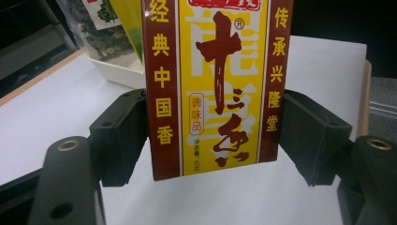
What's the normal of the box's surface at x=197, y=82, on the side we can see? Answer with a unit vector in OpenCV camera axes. [0.24, 0.23, -0.94]
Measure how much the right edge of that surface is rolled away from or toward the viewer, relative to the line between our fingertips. 14° away
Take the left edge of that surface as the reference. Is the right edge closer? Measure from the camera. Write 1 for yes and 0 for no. 0
